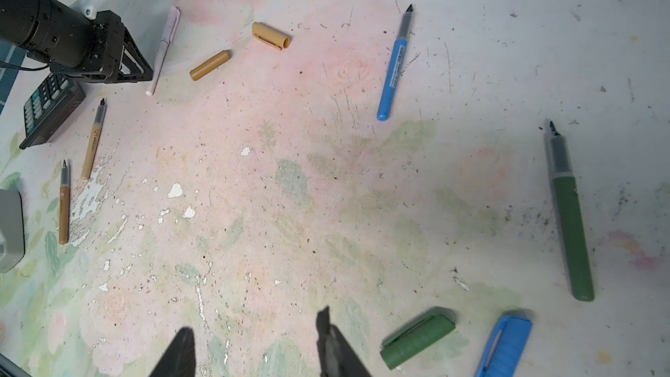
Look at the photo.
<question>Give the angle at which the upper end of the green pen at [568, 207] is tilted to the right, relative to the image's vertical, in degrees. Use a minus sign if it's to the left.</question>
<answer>-10</answer>
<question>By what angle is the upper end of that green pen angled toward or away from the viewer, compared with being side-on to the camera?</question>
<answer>12° away from the viewer</answer>
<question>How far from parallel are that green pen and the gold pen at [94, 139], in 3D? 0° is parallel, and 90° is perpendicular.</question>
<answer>2°</answer>
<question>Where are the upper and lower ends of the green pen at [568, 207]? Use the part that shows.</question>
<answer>[552, 121] and [584, 301]</answer>
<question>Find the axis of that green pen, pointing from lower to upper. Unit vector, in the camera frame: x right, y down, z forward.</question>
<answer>[0.04, -0.97, 0.26]</answer>
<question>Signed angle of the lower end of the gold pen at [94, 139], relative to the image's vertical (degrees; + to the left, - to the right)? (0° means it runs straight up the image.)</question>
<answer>13</answer>
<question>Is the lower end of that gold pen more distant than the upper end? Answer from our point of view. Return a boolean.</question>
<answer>False</answer>
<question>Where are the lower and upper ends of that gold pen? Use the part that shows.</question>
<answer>[84, 180] and [103, 99]</answer>
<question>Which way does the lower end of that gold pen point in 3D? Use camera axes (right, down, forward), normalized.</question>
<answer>[-0.03, 0.97, -0.23]</answer>
